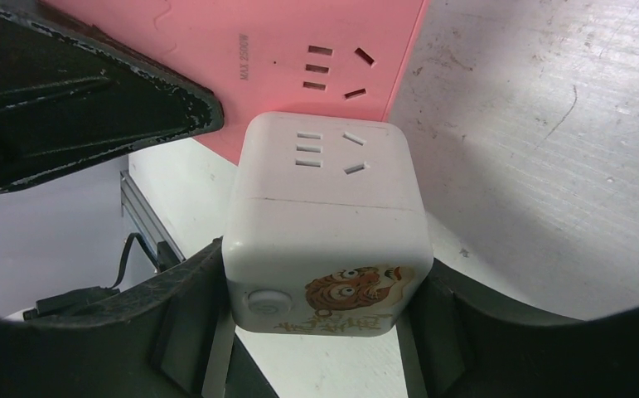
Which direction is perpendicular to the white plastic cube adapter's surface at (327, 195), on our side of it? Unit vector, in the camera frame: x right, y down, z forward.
[0.08, -0.62, -0.78]
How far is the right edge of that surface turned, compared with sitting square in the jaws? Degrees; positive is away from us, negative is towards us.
5
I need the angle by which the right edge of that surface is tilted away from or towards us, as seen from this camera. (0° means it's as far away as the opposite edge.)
away from us by 7 degrees
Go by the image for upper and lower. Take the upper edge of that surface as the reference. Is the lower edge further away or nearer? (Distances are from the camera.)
nearer
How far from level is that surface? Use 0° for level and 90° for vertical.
70 degrees
